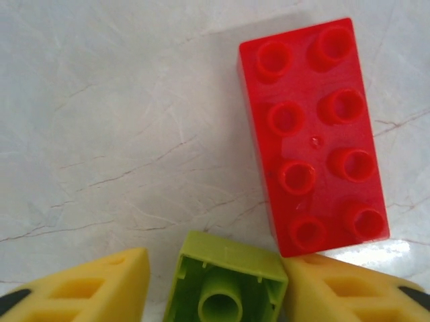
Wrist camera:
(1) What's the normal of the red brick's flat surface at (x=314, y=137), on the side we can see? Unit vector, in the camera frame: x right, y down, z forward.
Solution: (-0.03, 0.09, -1.00)
